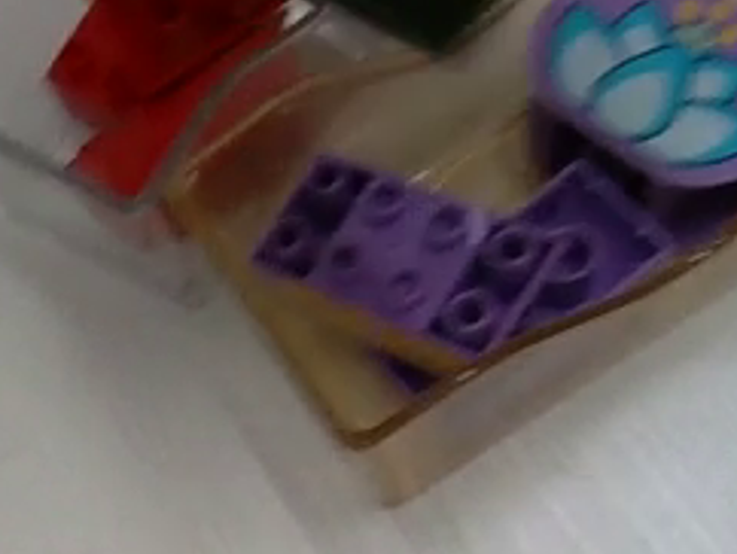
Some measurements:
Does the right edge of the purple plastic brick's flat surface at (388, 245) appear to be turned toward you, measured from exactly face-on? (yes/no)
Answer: yes
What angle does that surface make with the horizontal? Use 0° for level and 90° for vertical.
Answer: 7°
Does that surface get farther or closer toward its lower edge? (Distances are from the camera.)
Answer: closer
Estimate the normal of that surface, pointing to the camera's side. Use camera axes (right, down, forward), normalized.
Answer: (-0.19, -0.51, -0.84)
